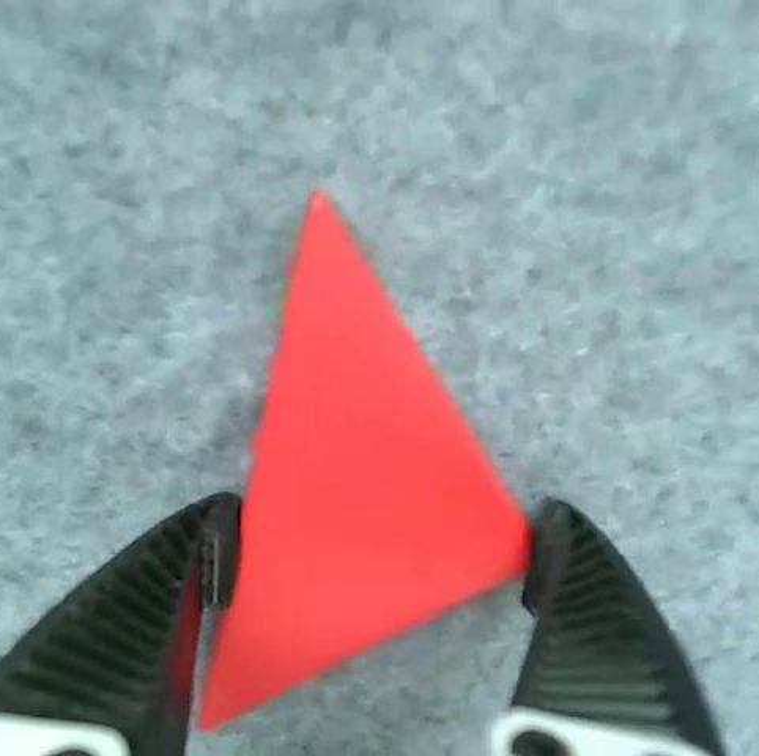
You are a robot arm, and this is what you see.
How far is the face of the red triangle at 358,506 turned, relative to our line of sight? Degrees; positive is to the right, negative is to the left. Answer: 2
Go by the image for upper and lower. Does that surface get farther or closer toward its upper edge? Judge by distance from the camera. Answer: closer
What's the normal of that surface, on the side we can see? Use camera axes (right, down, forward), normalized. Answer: [0.06, 0.29, -0.95]
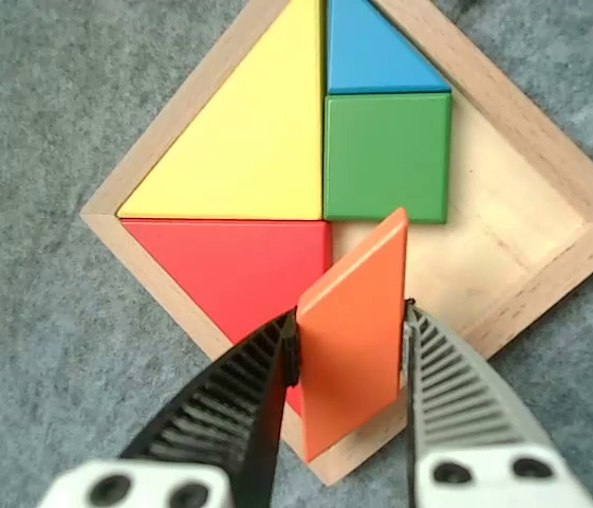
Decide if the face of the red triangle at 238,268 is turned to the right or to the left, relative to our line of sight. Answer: left
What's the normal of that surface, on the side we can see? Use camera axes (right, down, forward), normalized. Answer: [-0.28, 0.13, -0.95]
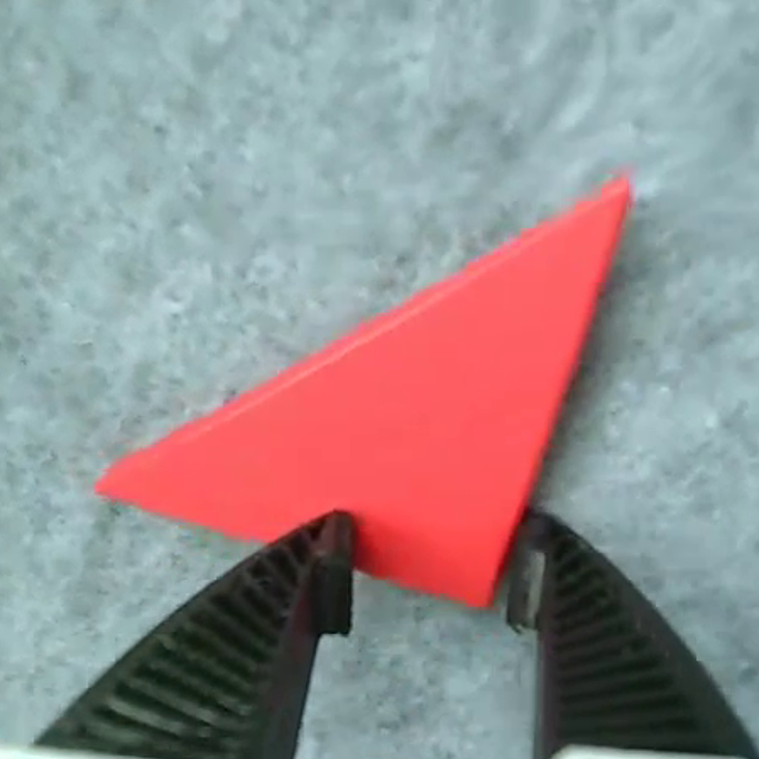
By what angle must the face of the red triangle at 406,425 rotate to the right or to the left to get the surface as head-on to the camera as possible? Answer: turn it right by 10 deg
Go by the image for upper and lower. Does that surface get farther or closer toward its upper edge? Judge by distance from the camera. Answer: closer
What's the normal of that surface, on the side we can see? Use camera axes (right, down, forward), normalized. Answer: [-0.20, 0.29, -0.94]
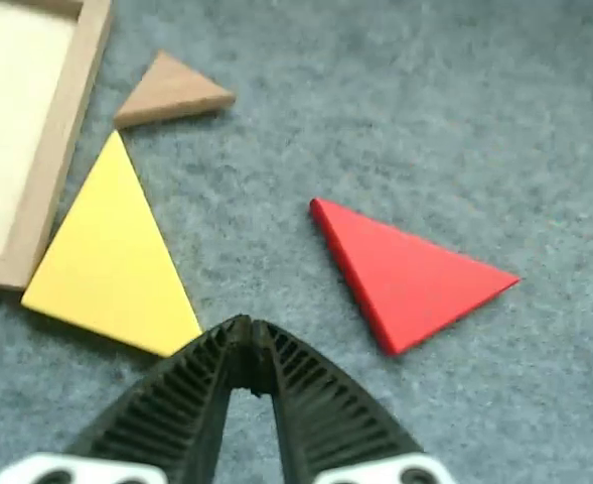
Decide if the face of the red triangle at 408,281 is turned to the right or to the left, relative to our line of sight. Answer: right
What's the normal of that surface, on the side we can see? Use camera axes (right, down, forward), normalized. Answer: [0.26, -0.28, -0.92]
